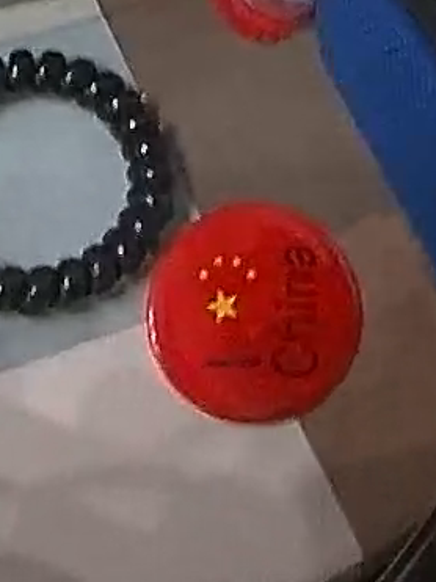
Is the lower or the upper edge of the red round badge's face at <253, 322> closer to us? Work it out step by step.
Normal (right, down, forward): x=0.30, y=-0.23, z=-0.93
Result: Lower
